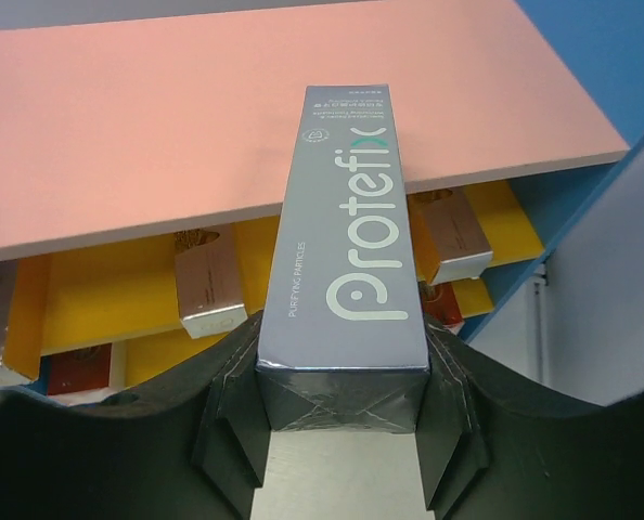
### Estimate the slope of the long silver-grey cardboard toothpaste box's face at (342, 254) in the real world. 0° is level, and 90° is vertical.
15 degrees.

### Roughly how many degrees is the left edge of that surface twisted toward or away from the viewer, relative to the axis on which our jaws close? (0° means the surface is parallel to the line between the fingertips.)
Away by 2 degrees.

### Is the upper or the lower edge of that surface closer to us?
Lower.

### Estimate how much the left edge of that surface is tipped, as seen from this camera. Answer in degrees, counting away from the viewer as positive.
2

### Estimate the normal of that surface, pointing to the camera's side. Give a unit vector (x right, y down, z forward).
(-0.06, -0.69, -0.72)

